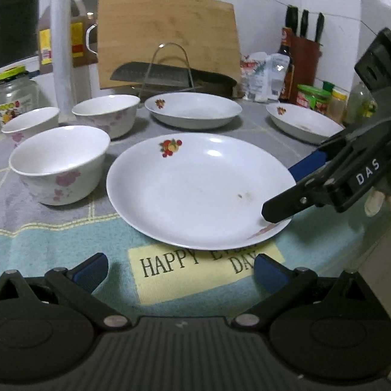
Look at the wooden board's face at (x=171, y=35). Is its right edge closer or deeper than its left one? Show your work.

Normal (right, down, forward): (0.35, 0.32, -0.88)
Result: deeper

